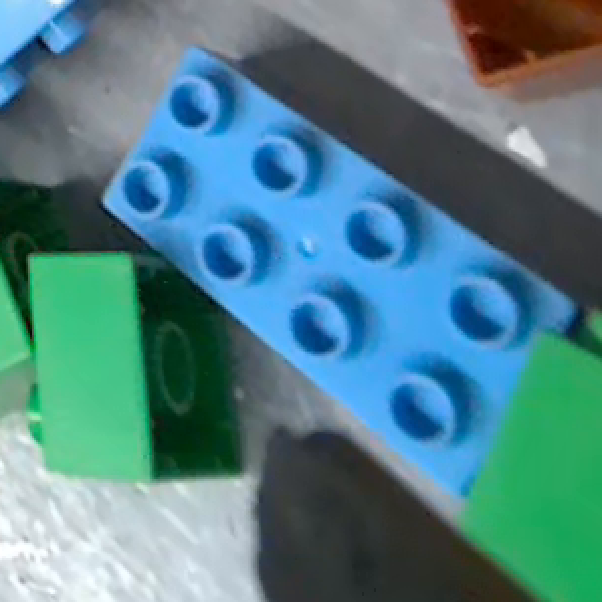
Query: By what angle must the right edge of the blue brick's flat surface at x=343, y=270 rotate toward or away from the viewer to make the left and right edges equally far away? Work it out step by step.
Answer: Normal (right, down, forward): [-0.35, -0.04, -0.93]
Result: turn it away from the viewer by 19 degrees
